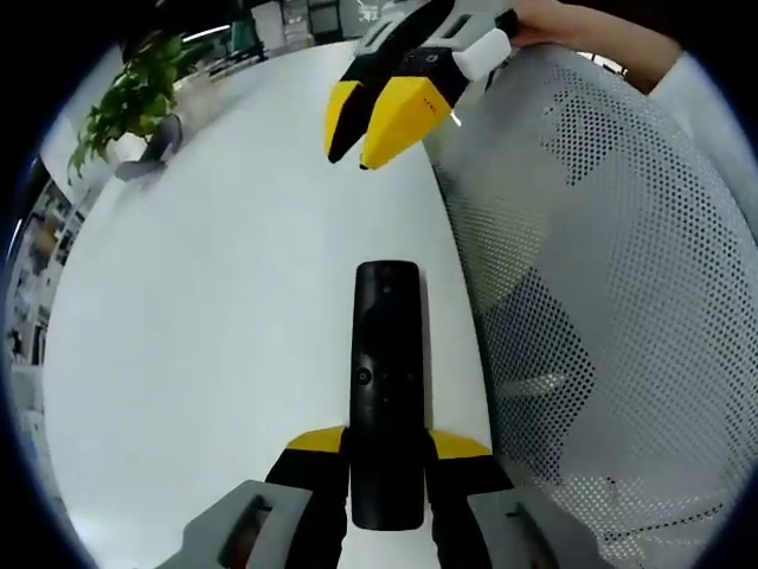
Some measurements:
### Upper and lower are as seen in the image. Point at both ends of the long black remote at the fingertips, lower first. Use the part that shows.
column 386, row 530 and column 389, row 261

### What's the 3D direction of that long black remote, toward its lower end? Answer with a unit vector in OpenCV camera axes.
x=-0.03, y=0.89, z=-0.46

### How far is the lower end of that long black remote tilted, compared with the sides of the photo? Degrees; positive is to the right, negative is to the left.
0

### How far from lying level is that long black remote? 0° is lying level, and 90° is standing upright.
1 degree

